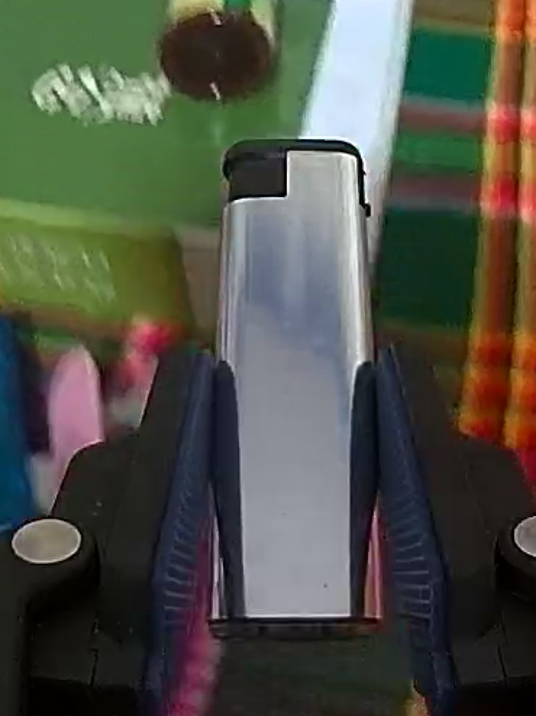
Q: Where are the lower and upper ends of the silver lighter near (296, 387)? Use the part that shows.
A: (289, 631) and (301, 141)
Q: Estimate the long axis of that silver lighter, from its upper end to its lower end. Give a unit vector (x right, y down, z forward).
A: (-0.04, 0.95, -0.31)
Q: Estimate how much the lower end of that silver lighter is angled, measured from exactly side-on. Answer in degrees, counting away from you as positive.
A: -18
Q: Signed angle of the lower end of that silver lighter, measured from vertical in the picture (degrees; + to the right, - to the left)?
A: -1
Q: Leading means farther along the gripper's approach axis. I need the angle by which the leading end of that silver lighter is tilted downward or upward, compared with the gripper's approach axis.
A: 43° up
